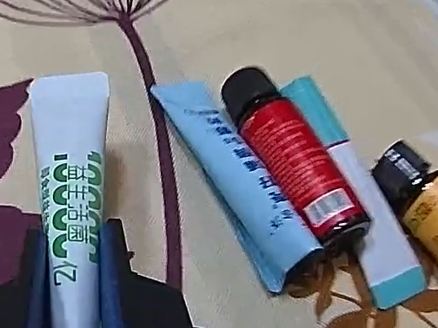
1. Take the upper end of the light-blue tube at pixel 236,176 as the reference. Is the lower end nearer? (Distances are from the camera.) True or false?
True
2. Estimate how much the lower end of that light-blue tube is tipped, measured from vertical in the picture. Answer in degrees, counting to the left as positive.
-33
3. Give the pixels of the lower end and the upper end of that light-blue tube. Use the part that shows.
300,278 and 167,76
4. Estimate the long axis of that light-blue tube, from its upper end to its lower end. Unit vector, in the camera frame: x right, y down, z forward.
x=0.47, y=0.71, z=-0.53
